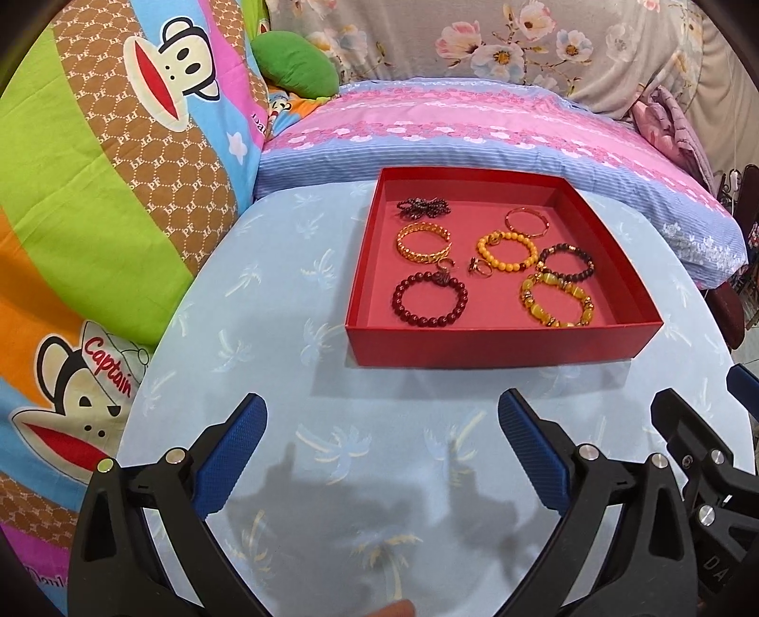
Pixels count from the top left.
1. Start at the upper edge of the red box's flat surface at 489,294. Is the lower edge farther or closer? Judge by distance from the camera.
Closer
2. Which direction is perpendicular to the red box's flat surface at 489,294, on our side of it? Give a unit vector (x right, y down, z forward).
(-0.10, -0.64, -0.76)
